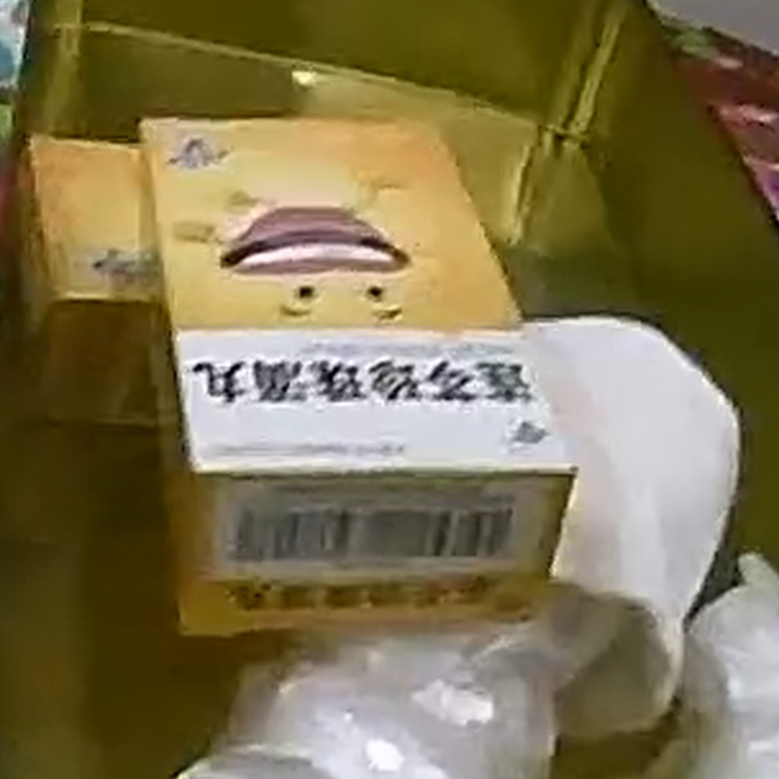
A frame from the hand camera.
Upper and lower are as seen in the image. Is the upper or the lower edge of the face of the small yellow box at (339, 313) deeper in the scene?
Upper
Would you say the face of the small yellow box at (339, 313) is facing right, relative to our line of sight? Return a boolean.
True
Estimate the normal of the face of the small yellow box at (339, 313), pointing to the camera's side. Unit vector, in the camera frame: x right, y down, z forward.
[0.15, -0.77, -0.62]
